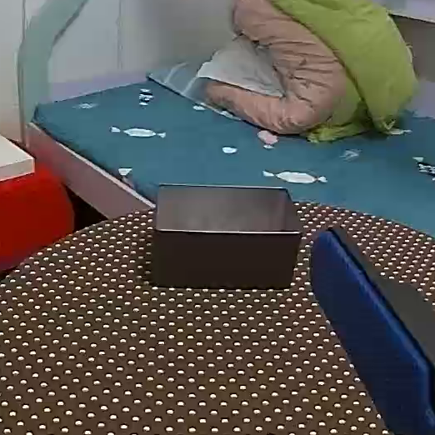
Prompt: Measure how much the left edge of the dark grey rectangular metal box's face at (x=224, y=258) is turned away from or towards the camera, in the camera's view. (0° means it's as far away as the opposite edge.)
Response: 5 deg towards the camera.

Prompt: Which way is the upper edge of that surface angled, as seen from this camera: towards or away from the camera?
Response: Towards the camera.

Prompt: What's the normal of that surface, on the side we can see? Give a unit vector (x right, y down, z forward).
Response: (0.07, 0.52, -0.85)

